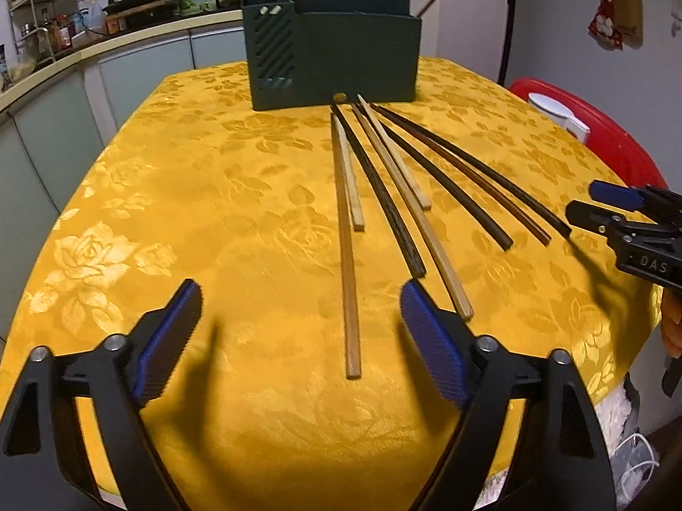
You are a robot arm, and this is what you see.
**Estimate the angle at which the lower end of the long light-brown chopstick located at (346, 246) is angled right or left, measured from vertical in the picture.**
4° right.

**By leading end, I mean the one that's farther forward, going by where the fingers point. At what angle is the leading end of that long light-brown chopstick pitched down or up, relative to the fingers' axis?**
25° up.

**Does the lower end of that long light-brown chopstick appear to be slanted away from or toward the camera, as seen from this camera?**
Toward.

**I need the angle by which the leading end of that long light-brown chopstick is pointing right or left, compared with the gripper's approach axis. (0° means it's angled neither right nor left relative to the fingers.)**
4° right.

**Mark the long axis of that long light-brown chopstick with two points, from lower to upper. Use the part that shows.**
(353, 379) and (332, 112)

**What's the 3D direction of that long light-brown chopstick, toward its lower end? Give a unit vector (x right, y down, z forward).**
(0.05, 0.76, -0.64)

